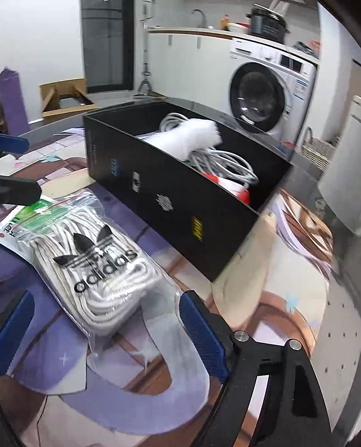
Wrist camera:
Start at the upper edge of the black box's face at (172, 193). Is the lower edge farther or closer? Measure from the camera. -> farther
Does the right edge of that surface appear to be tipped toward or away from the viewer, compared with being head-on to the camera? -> toward
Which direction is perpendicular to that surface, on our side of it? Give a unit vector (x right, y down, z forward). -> (-0.63, 0.43, -0.64)
